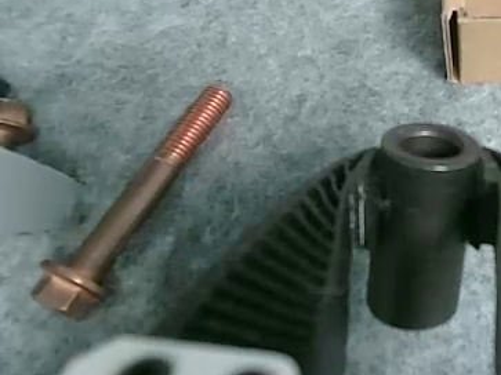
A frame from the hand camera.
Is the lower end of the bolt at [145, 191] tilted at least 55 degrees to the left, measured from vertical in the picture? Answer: no
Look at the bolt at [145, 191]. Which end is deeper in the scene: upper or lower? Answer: the upper end
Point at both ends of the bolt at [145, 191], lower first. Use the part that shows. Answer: [55, 310] and [224, 88]
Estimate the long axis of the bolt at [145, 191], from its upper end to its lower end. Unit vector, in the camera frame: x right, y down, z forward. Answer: (-0.50, 0.82, -0.29)
